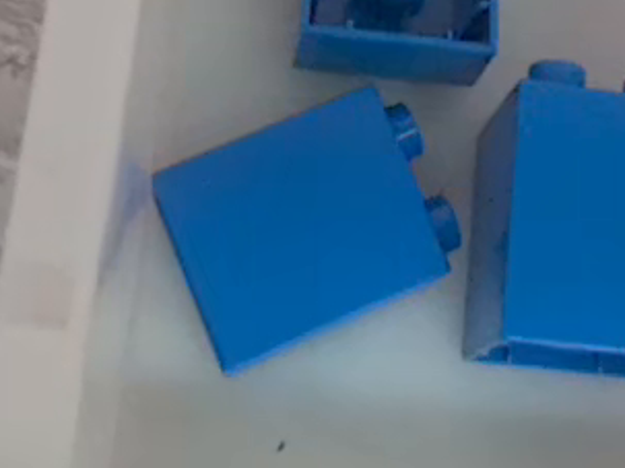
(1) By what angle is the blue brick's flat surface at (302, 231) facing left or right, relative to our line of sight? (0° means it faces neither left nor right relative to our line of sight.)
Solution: Right by 4°
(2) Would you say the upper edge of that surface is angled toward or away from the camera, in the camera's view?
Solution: Away
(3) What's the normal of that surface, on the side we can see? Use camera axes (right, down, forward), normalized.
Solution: [0.08, -0.18, -0.98]
